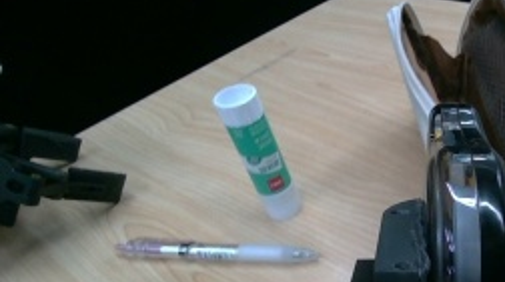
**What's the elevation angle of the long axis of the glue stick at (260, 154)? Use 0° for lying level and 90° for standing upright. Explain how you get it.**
Ends: upper (230, 86); lower (289, 217)
Axis, lower to upper (right, down, forward): [-0.33, -0.80, -0.51]
Up: [-0.33, -0.79, -0.51]
Result: 89 degrees

